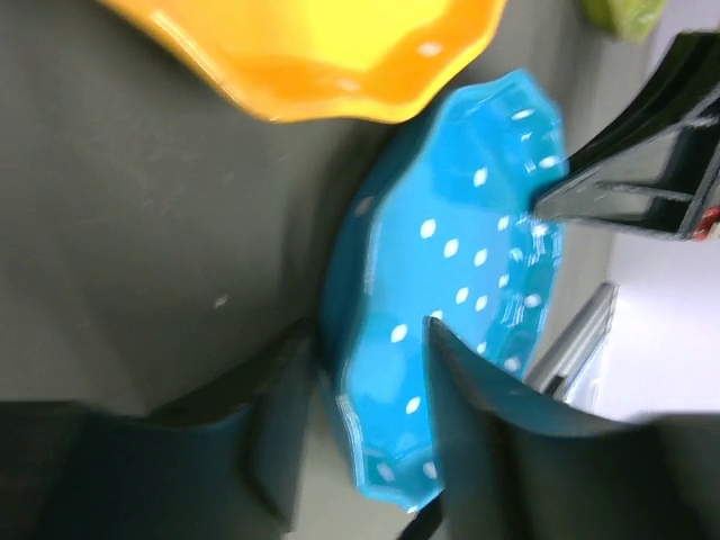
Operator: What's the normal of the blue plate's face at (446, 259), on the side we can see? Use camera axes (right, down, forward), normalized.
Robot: (0.74, 0.23, -0.63)
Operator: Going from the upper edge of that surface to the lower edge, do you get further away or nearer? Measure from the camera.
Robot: further away
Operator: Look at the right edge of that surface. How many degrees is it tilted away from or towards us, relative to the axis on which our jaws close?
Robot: 50 degrees away from us
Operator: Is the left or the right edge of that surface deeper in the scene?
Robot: the right edge
